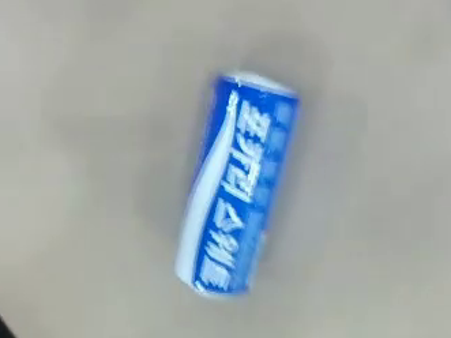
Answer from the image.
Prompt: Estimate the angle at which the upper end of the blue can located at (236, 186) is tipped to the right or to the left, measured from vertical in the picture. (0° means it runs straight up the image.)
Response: 13° to the right

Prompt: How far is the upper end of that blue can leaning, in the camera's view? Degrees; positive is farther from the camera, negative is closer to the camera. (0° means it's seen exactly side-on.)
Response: -13

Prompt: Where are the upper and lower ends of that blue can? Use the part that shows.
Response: (261, 75) and (210, 297)

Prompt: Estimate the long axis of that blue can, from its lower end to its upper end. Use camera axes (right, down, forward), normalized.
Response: (0.21, -0.96, -0.19)

